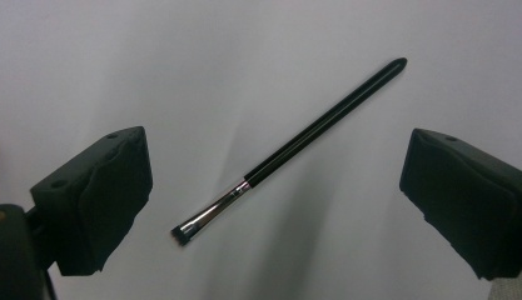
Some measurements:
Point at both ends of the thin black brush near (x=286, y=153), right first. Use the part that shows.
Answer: (x=405, y=58) and (x=175, y=239)
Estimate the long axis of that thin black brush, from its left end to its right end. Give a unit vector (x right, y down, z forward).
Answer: x=0.79, y=-0.62, z=0.03
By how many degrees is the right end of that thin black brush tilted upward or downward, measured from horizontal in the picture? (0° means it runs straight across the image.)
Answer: 38° up
